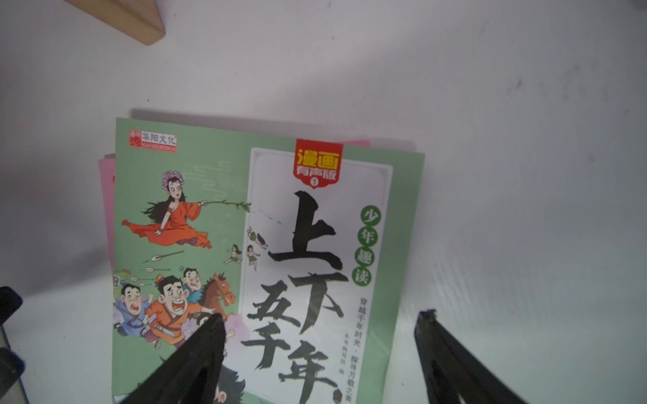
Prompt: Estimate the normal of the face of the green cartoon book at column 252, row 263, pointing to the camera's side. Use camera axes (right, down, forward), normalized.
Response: (-0.17, 0.12, -0.98)

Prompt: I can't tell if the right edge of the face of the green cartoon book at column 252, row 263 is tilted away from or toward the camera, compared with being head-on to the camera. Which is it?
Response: Toward the camera

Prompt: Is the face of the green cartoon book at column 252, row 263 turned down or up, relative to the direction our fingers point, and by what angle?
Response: Up by 20 deg

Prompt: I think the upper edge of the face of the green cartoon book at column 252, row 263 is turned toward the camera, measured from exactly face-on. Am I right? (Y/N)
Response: Y

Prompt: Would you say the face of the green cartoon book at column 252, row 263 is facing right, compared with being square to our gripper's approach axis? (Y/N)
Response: N

